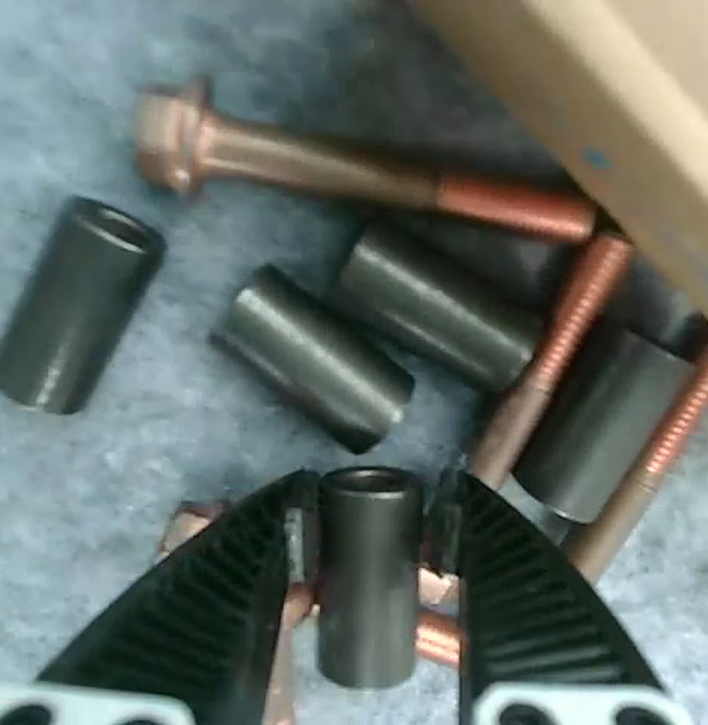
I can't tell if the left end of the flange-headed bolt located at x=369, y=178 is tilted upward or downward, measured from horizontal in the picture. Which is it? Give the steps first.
Ends: left x=135, y=132; right x=595, y=221
Result: Up.
